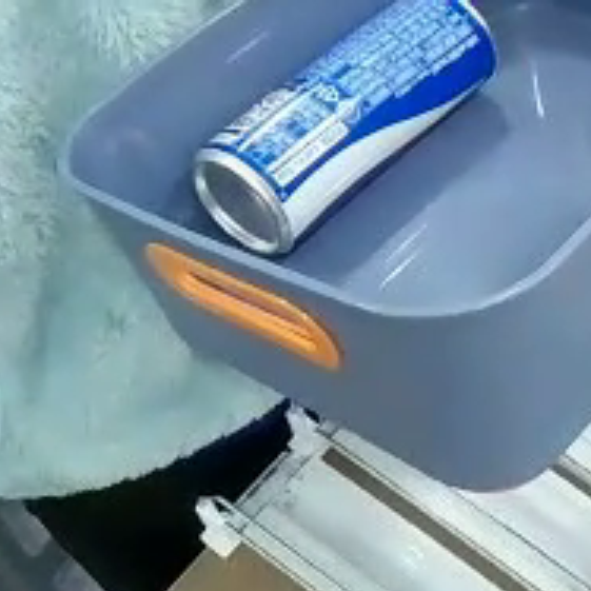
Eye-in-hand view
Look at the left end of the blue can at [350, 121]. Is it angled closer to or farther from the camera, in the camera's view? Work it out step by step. Ends: left [214, 219]; right [489, 28]
Axis, right to left (right, down, forward): (-0.72, 0.59, -0.37)
Result: closer
